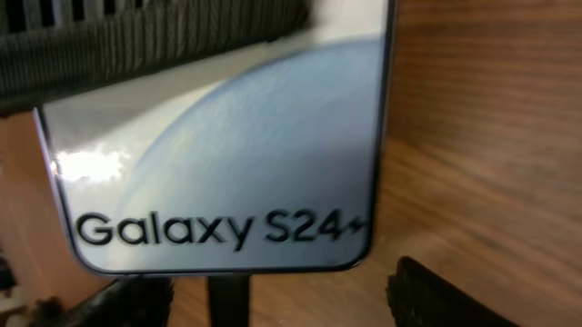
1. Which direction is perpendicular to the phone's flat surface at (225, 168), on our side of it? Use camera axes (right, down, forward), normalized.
[0.04, 0.24, -0.97]
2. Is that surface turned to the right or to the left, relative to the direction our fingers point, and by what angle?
right by 2 degrees
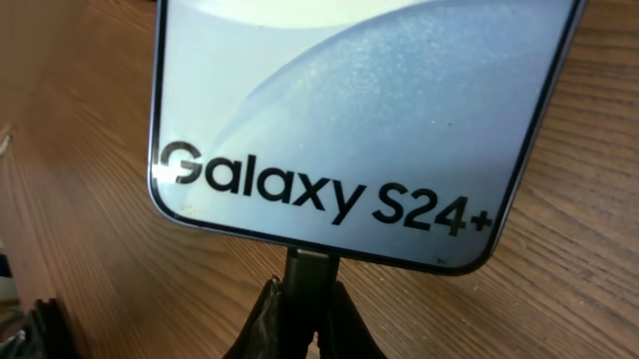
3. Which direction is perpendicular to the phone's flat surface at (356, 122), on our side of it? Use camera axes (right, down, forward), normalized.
[-0.06, 0.19, -0.98]
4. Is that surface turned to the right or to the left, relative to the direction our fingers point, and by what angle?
left by 4 degrees
